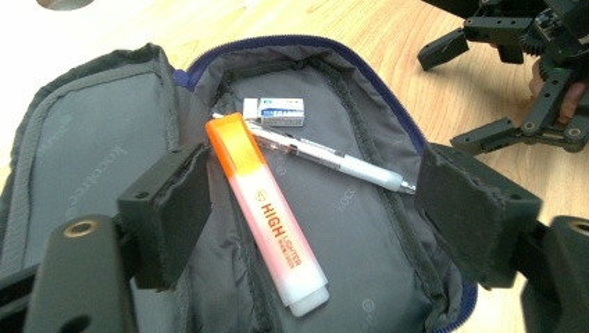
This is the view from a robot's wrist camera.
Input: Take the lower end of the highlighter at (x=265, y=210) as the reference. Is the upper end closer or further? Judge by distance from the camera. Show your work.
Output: Ends: upper (x=220, y=116); lower (x=312, y=310)
Axis, lower to upper (right, down, forward): x=-0.45, y=-0.84, z=0.32
Result: Further
